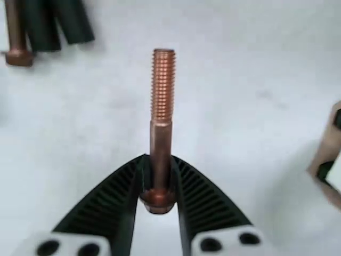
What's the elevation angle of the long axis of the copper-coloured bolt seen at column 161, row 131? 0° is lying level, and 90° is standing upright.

6 degrees

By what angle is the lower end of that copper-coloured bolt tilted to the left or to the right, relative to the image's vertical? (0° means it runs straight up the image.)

2 degrees left

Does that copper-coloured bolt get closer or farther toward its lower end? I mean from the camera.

farther

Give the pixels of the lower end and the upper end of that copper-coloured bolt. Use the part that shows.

column 158, row 213 and column 164, row 49

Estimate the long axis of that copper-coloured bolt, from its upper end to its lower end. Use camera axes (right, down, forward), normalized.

x=-0.04, y=0.96, z=0.29

